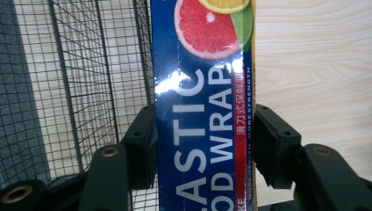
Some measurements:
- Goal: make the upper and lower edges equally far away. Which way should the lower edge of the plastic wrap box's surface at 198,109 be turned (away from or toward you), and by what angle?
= turn it toward me by 4 deg
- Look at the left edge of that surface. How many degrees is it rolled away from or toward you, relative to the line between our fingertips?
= away from me by 3 deg
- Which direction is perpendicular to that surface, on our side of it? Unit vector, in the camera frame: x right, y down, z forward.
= [-0.05, 0.05, -1.00]
